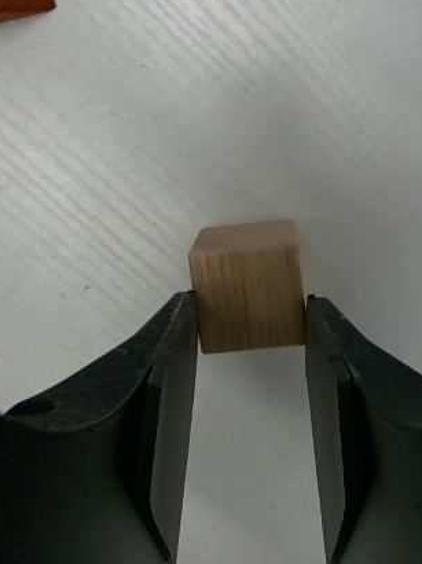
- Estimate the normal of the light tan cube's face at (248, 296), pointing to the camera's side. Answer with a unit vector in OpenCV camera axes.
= [-0.14, 0.28, -0.95]
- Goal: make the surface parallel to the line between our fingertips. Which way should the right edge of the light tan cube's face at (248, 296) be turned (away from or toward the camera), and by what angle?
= turn it away from the camera by 3 deg
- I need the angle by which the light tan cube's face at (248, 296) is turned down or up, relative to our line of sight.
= down by 18 deg
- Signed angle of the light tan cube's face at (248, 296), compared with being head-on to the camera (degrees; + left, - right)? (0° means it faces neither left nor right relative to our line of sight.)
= 4
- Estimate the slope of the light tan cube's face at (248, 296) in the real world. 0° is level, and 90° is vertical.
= 5 deg
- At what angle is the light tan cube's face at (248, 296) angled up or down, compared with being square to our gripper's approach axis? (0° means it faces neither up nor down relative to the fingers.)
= up by 38 deg
